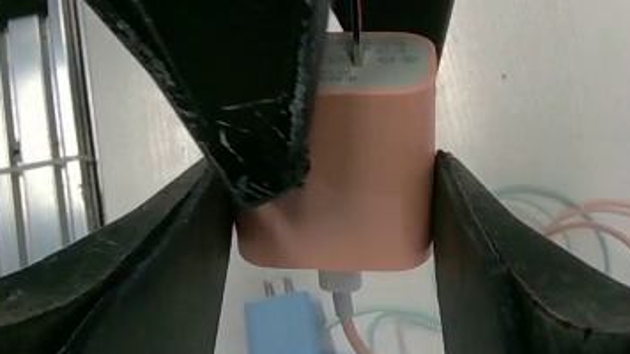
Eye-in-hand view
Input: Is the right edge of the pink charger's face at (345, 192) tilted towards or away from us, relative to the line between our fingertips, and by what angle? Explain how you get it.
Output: Normal (right, down, forward): x=-0.03, y=0.48, z=-0.88
Line between the fingertips: x=1.00, y=0.01, z=-0.07
Result: away from us by 2°
